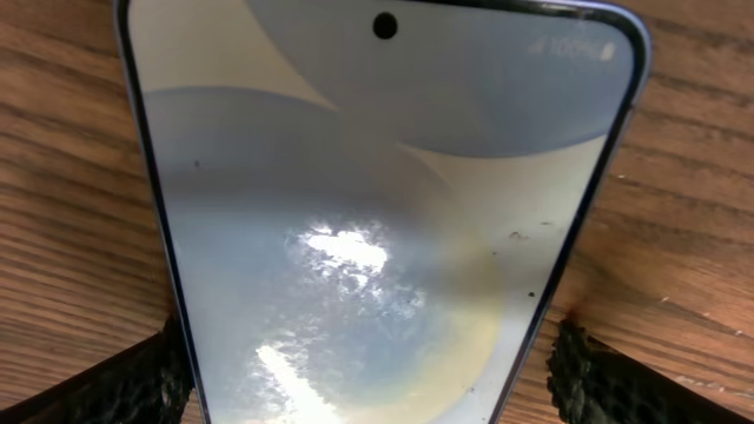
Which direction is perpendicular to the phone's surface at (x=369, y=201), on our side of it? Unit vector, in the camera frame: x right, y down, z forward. x=0.00, y=0.48, z=-0.88
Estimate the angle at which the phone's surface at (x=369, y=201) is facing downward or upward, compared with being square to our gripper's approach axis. down by 3 degrees
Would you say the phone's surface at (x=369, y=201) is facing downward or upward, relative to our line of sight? down
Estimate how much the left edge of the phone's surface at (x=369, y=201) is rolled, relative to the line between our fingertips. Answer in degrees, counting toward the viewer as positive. 0
